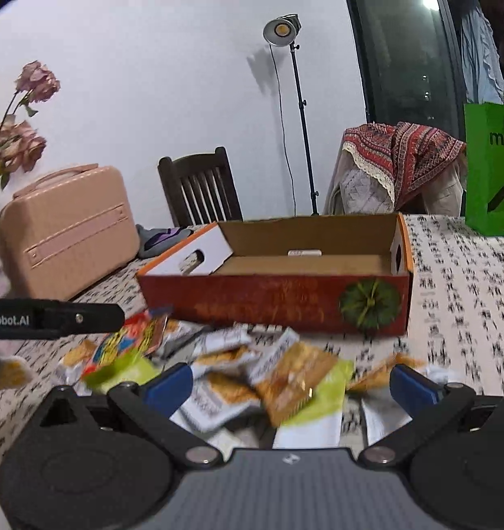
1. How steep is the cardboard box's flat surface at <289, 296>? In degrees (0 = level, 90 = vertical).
88°
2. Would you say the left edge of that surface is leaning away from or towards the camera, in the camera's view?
Away
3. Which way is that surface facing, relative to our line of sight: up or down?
Down
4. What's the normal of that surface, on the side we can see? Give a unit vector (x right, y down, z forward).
[-0.37, 0.45, -0.81]
